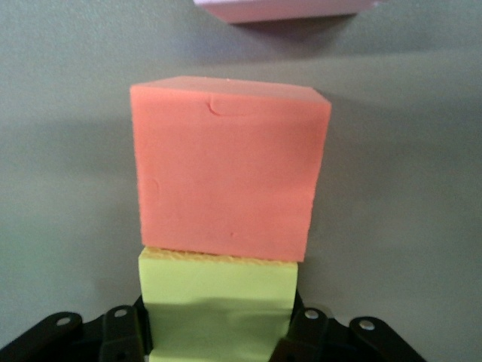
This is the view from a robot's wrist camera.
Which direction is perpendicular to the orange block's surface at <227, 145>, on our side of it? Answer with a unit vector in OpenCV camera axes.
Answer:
(-0.07, 0.27, -0.96)
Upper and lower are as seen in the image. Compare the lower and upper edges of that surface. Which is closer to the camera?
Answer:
Upper.
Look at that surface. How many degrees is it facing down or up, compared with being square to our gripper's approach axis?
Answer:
11 degrees down.
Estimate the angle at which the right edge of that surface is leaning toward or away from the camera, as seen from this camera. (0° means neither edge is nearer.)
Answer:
7 degrees toward.
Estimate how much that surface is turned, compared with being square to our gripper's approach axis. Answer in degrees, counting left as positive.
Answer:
4
